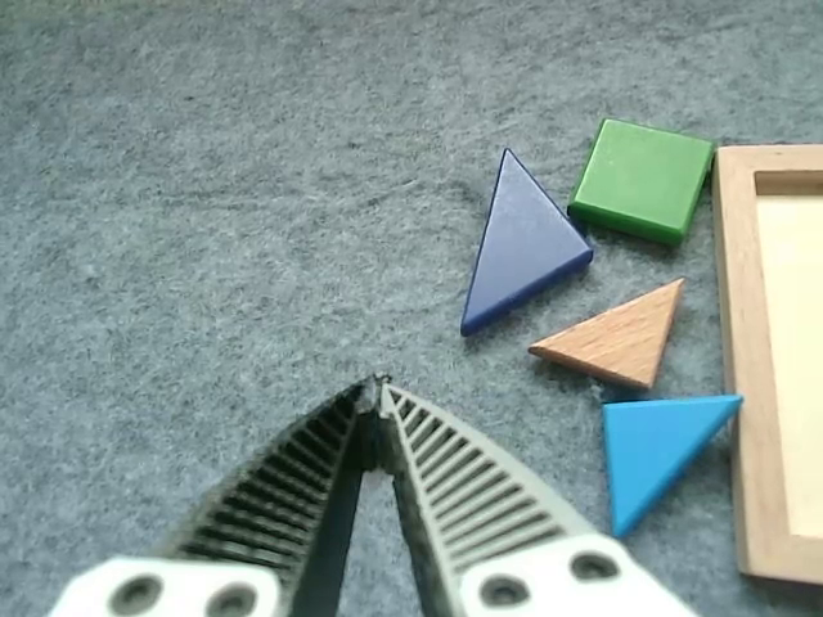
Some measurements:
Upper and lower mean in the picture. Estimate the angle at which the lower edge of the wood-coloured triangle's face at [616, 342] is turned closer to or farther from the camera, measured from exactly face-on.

18° closer

